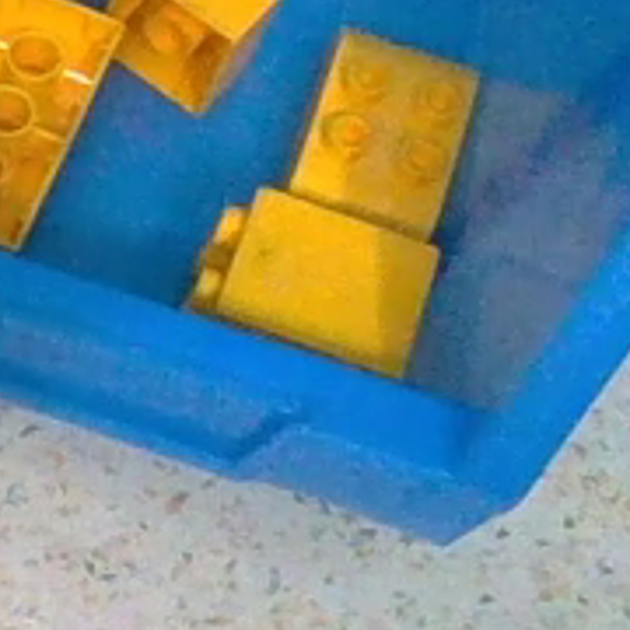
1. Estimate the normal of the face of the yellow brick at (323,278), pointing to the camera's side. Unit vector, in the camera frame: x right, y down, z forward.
[0.31, -0.41, -0.86]
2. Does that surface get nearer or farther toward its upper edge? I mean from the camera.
farther
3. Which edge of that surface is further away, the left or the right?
right
